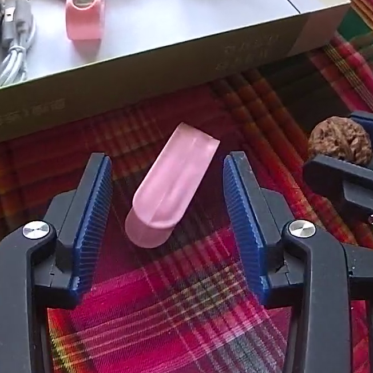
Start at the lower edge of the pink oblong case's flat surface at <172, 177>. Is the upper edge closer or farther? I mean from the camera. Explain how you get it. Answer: Normal (right, down, forward): (0.10, -0.40, -0.91)
Result: farther
